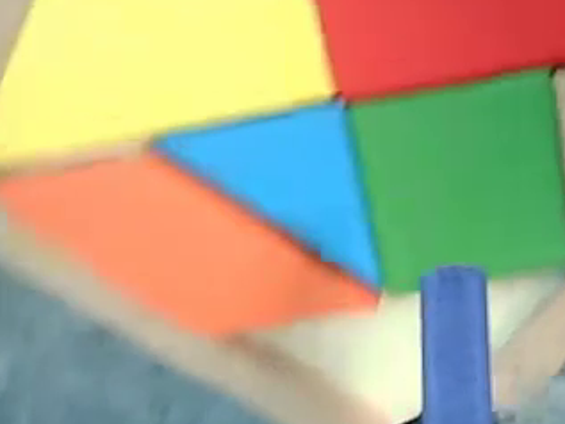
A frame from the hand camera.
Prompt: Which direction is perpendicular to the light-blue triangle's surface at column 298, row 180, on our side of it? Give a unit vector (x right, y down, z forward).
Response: [-0.26, 0.30, -0.92]

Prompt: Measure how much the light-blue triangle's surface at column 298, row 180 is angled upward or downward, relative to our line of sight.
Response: 16° down

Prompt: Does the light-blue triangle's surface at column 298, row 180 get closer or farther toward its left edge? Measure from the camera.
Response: farther

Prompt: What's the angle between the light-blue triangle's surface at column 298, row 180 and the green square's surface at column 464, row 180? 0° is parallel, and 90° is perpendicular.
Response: 2°

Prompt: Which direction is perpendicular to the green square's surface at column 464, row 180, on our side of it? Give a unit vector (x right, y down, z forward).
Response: [-0.24, 0.29, -0.93]

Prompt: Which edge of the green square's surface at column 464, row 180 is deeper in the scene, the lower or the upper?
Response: lower

